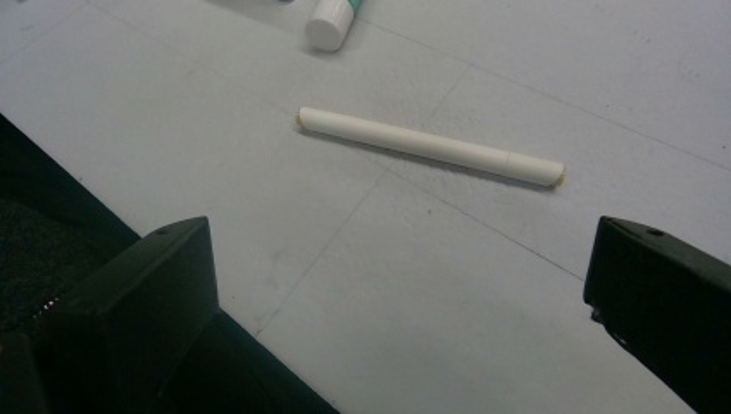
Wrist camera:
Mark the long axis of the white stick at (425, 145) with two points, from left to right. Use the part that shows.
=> (297, 116) and (563, 177)
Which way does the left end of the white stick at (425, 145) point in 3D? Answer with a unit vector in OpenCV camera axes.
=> x=-0.94, y=-0.26, z=0.23
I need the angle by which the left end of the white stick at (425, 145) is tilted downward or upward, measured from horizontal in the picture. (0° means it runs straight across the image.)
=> 13 degrees upward
